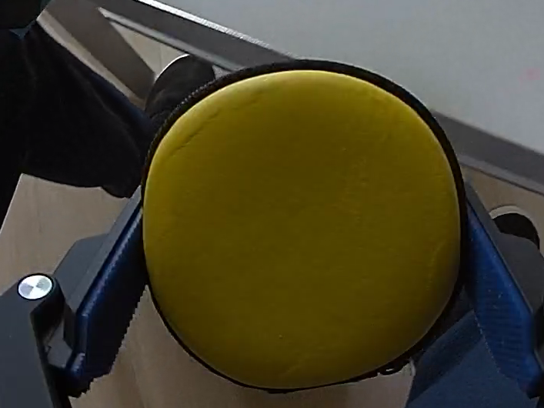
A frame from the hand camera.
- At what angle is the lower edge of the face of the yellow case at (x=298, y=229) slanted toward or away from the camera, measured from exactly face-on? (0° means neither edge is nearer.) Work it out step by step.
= Normal (right, down, forward): [-0.07, 0.04, -1.00]
Result: away from the camera by 5 degrees
